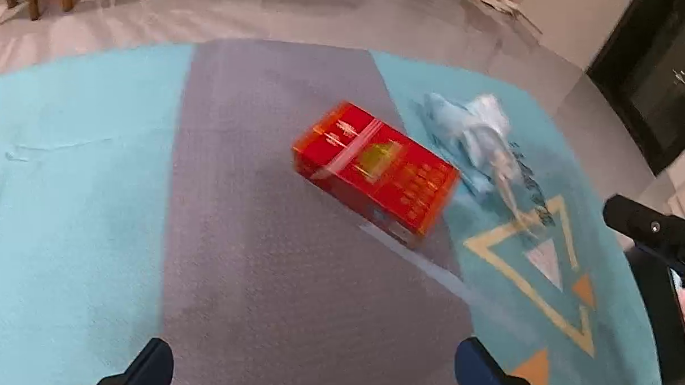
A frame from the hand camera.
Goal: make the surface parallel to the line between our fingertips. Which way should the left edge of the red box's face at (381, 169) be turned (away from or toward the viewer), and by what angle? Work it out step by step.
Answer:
Normal (right, down, forward): x=0.14, y=-0.51, z=-0.85
Line between the fingertips: x=1.00, y=0.01, z=0.09
Result: turn it away from the viewer by 3°
